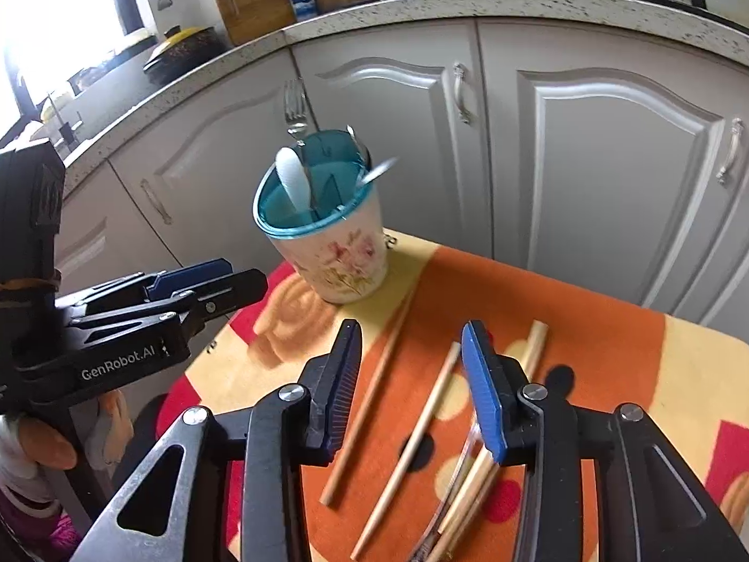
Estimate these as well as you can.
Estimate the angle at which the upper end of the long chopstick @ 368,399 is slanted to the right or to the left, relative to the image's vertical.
To the right by 22°.
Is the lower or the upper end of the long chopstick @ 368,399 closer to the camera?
The lower end.
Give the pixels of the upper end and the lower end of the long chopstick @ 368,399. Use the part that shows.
411,291 and 323,505
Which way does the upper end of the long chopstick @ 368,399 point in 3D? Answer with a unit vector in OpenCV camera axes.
(0.37, -0.77, 0.52)
